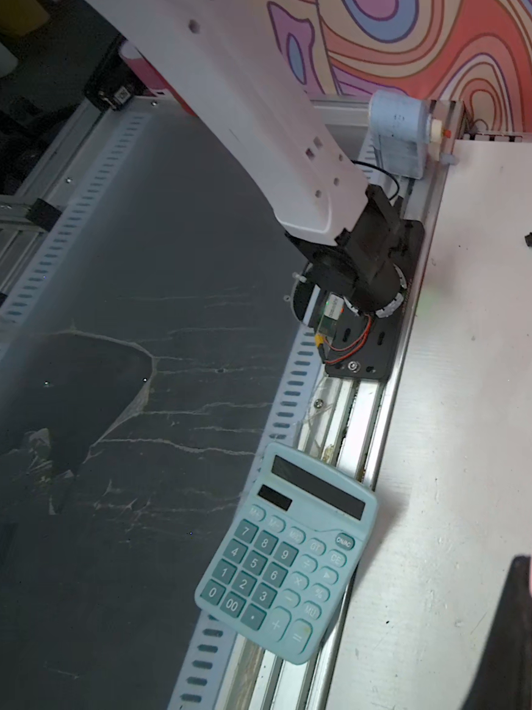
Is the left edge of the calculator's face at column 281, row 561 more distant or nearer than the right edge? More distant.
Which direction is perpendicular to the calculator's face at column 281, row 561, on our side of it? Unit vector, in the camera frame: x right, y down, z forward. [-0.55, -0.25, -0.80]
